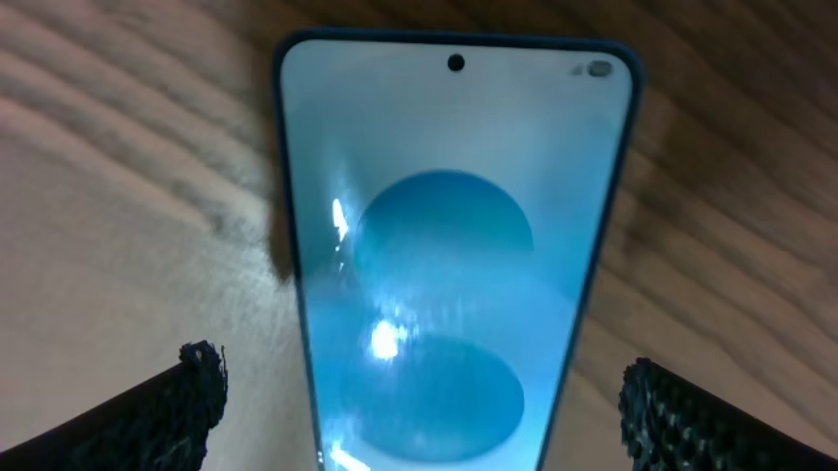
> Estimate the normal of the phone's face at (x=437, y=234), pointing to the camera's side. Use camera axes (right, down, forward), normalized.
[-0.03, 0.45, -0.89]
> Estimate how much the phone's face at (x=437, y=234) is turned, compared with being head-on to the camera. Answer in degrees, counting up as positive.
-26
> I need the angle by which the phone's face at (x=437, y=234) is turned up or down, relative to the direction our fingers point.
0 degrees
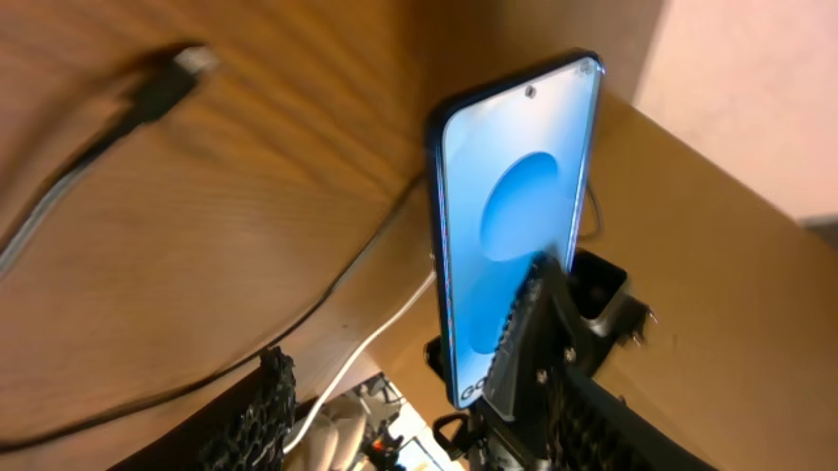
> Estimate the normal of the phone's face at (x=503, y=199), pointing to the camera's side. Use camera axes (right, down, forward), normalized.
[0.60, 0.47, -0.65]
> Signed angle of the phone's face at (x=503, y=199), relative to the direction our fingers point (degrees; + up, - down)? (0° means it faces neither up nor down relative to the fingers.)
-10
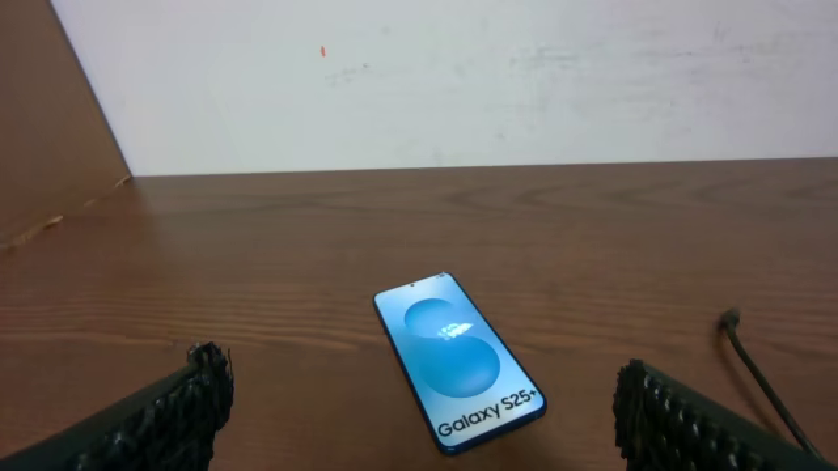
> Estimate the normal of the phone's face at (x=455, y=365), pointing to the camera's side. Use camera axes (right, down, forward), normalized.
[-0.09, -0.84, -0.54]
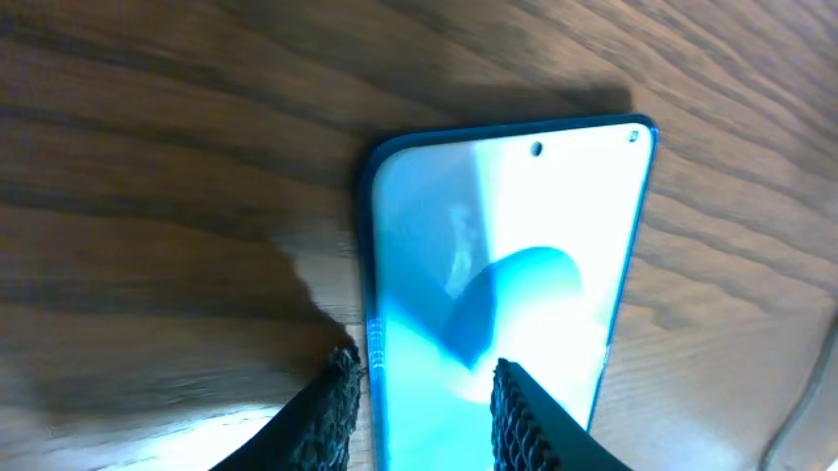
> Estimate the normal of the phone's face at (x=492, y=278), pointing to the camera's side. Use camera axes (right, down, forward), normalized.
[0.44, 0.37, -0.82]
